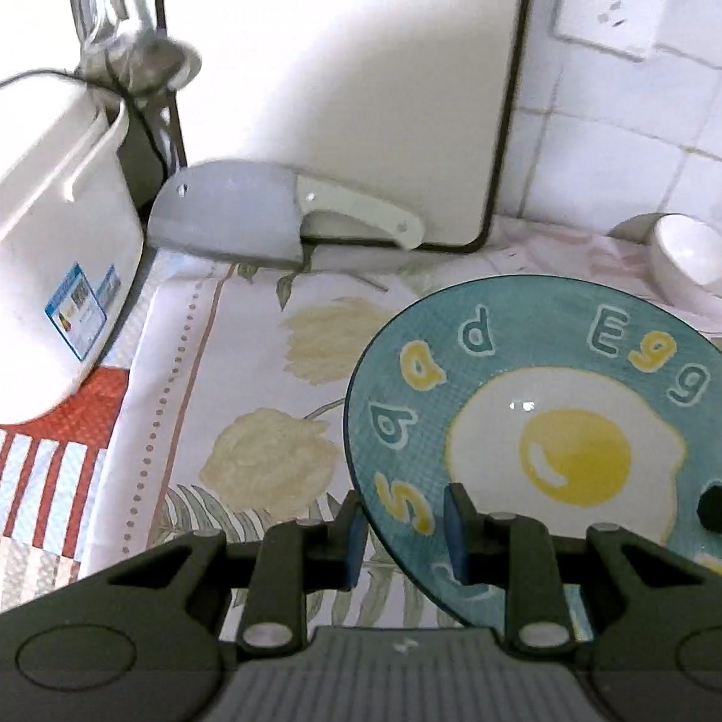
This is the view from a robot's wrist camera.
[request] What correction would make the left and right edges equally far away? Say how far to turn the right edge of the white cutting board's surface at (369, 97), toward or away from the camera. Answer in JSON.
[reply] {"turn": "away", "degrees": 6}
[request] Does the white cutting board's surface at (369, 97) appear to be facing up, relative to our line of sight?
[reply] no
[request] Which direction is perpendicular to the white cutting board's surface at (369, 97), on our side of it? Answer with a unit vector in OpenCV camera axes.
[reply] [-0.11, 0.75, -0.65]
